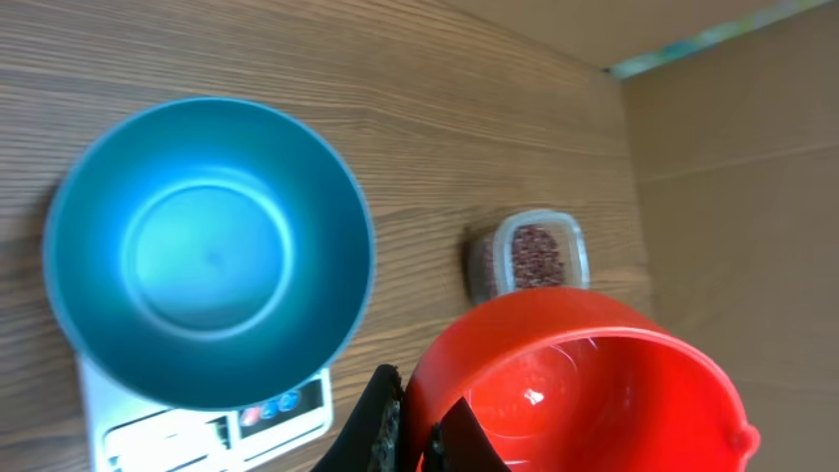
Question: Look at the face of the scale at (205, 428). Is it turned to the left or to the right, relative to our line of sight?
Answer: to the right

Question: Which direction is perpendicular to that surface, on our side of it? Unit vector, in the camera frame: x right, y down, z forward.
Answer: (0.67, 0.01, -0.74)

